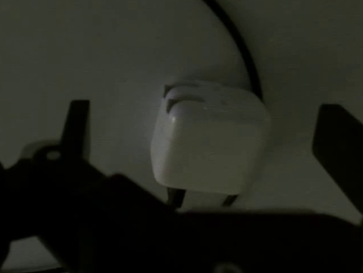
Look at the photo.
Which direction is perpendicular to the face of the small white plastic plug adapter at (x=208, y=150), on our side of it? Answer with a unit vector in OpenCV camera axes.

x=0.16, y=0.56, z=-0.81

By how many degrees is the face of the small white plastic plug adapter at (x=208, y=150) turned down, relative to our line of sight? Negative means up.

37

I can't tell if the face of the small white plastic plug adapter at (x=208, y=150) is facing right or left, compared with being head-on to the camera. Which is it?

Right.

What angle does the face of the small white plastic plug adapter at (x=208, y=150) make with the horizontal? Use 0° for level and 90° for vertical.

0 degrees.

